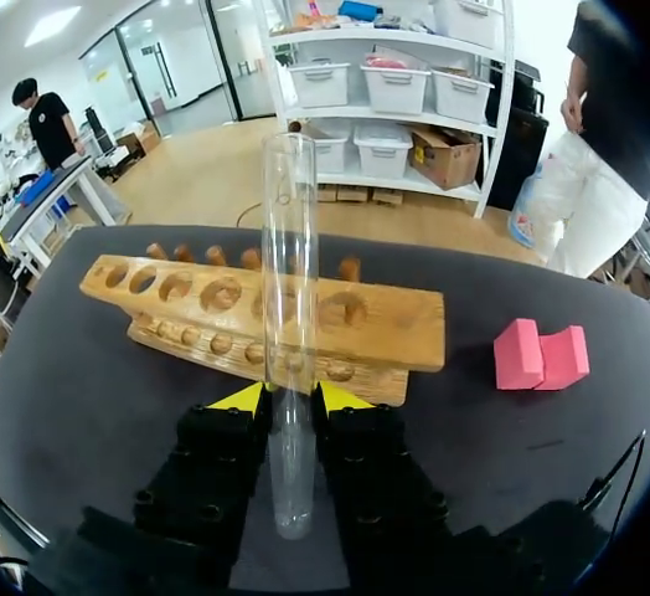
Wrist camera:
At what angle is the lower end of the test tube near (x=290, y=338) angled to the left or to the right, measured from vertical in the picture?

1° to the right.

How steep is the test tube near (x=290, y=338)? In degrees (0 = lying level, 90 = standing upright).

31°.

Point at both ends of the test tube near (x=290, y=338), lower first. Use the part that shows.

(x=295, y=539) and (x=289, y=133)

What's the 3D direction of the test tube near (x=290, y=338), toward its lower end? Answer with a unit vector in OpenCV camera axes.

x=0.02, y=1.00, z=-0.05

